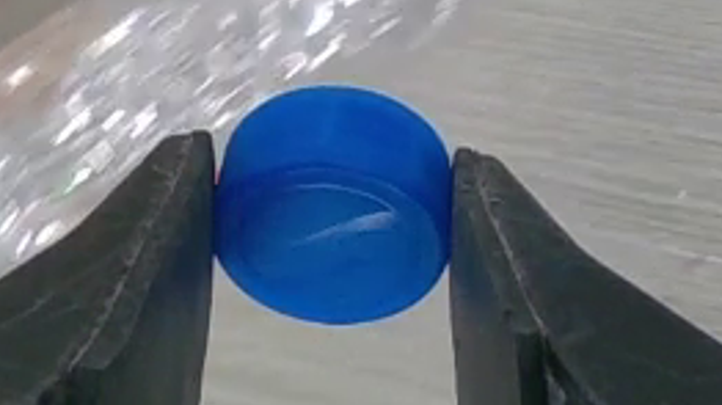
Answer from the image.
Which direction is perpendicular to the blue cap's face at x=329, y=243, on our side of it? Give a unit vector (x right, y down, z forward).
[-0.05, 0.60, -0.80]
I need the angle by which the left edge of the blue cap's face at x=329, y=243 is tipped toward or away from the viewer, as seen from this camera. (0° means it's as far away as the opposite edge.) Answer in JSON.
{"direction": "away", "degrees": 5}
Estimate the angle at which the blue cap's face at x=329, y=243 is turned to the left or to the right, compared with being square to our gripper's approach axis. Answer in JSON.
{"direction": "left", "degrees": 3}
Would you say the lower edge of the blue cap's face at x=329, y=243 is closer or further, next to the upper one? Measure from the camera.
further
